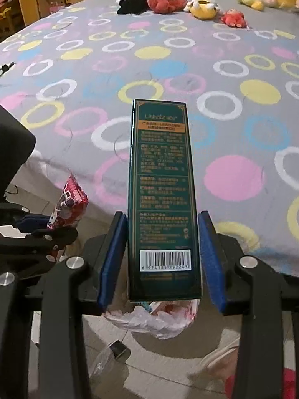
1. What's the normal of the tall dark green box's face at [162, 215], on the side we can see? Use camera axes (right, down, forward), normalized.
[0.12, -0.36, -0.92]
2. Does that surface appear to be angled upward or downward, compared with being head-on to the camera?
Upward.
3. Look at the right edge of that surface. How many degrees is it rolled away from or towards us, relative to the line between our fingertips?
Away from us by 10 deg.
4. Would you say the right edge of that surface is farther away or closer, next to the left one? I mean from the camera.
Farther away.
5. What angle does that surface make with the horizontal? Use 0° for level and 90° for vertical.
13 deg.
